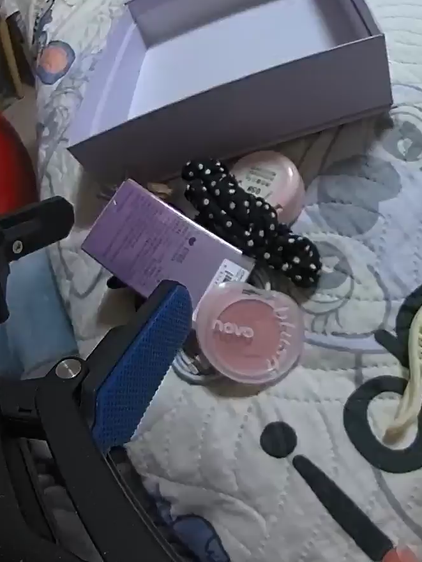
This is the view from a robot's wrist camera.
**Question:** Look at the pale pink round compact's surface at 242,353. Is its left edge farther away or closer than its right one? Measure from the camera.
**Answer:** Closer

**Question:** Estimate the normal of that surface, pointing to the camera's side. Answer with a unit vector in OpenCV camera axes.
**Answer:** [0.12, -0.07, -0.99]

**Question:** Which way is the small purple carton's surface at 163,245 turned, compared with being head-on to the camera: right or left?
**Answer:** Left

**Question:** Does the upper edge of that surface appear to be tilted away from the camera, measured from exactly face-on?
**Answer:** Yep

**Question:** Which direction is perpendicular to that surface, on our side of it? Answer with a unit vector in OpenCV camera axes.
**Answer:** [-0.12, -0.18, -0.98]

